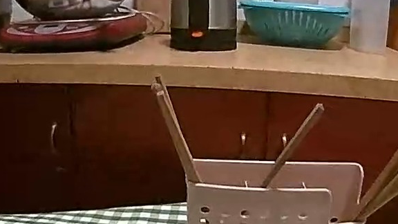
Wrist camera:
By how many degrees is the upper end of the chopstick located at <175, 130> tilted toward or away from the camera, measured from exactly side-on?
Toward the camera by 34°
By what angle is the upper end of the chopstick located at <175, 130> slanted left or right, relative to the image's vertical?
Left by 21°
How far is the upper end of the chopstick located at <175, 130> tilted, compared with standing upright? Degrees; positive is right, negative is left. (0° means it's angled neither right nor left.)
-19
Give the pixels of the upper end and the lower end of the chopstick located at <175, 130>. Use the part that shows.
<155, 77> and <195, 184>
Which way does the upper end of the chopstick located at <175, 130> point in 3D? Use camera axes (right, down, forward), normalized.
[-0.27, -0.80, -0.53]
